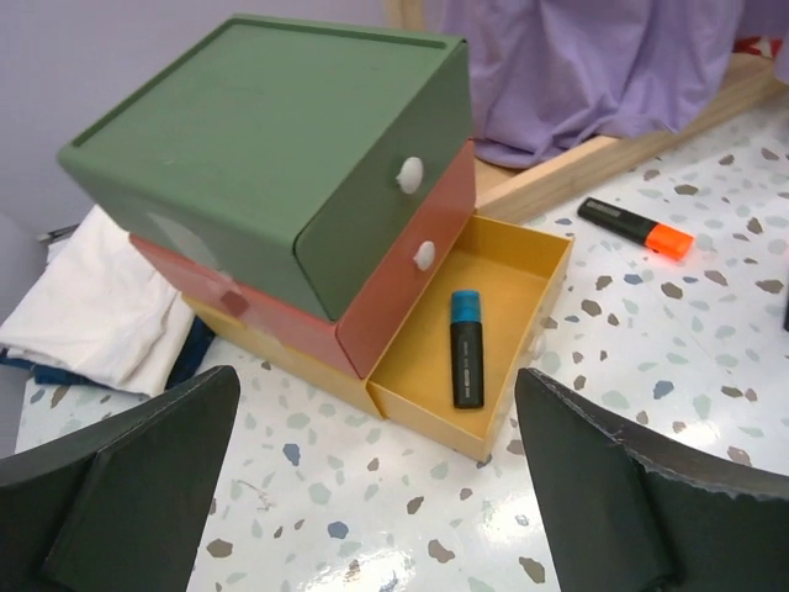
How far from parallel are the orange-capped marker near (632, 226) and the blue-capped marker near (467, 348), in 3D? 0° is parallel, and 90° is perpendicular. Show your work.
Ends: right (688, 249); left (580, 205)
Axis, left to right (right, down, forward): (0.70, 0.46, -0.55)
Other ends: upper (465, 290); lower (469, 408)
Other axis, lower to upper: (0.04, -0.86, 0.52)
Result: 50 degrees.
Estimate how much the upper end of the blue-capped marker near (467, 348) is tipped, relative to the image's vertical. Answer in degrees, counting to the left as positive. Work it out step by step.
Ends: upper (465, 290); lower (469, 408)
Result: 2
